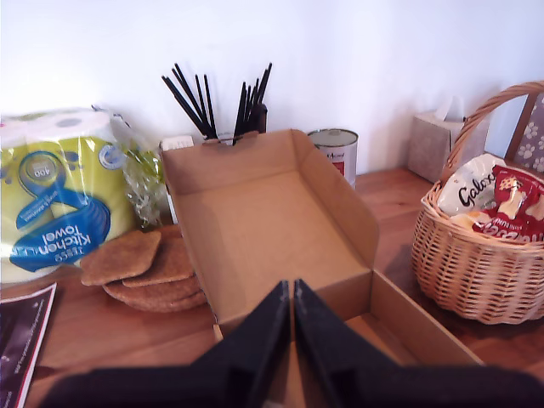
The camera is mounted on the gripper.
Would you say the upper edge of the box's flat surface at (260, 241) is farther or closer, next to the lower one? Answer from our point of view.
farther
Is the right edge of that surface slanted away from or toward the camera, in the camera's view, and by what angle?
4° away from the camera
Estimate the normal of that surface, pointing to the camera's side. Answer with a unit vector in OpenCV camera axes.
[0.07, -0.72, -0.69]
